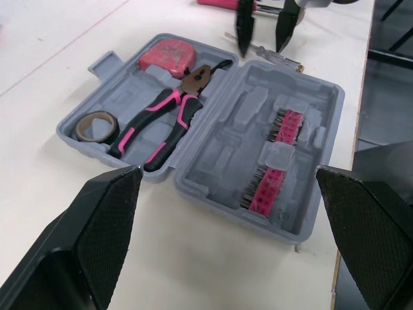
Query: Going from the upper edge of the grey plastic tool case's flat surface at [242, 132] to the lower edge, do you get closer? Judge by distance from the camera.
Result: yes
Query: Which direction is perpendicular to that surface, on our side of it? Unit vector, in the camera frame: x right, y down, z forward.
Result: (0.03, -0.53, -0.85)
